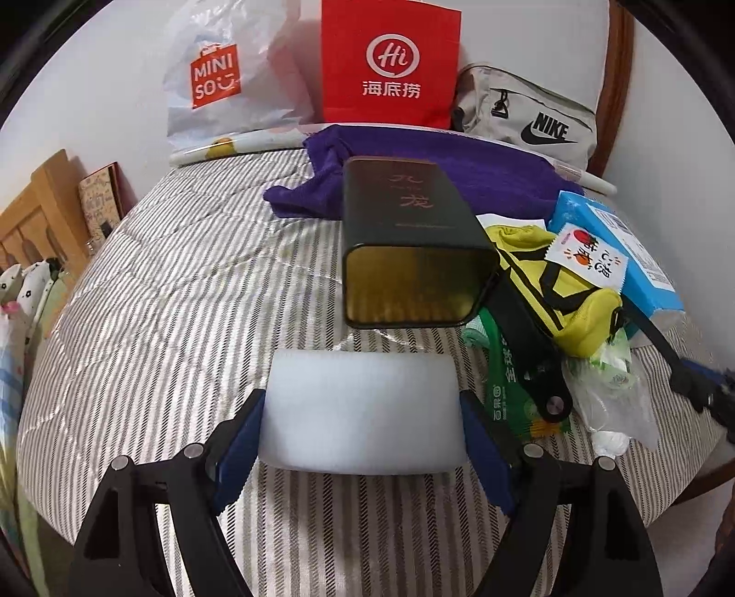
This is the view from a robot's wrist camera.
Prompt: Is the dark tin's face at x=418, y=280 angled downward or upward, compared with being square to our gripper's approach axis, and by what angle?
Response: 37 degrees down

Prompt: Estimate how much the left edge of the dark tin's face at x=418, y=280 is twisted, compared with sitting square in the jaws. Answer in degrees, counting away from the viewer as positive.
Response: -3

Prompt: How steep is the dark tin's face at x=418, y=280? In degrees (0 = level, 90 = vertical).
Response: 89 degrees

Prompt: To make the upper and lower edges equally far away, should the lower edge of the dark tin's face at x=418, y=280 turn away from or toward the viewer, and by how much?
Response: turn it 45 degrees toward the viewer

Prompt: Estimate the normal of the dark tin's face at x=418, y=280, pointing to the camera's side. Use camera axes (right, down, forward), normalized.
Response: (0.06, 0.74, -0.67)

